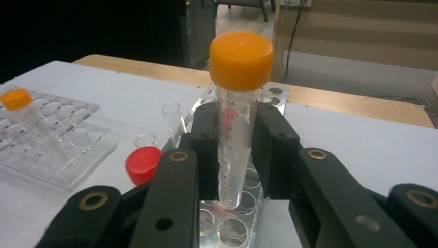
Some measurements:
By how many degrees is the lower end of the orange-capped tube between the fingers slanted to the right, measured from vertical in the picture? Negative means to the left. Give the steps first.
Ends: lower (229, 208); upper (242, 32)
Result: -4
